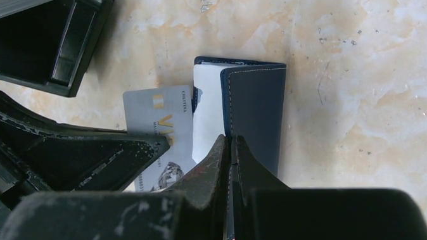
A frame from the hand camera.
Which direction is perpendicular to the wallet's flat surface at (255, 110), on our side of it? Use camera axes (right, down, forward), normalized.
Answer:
(0.75, 0.16, -0.64)
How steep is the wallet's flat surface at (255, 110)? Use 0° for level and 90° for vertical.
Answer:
81 degrees
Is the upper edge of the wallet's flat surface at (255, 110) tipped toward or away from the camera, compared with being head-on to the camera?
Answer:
toward
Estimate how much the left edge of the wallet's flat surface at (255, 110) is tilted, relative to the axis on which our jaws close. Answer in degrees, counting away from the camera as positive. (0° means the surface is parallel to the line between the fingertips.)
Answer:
-53
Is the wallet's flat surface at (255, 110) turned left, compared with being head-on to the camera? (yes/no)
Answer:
no
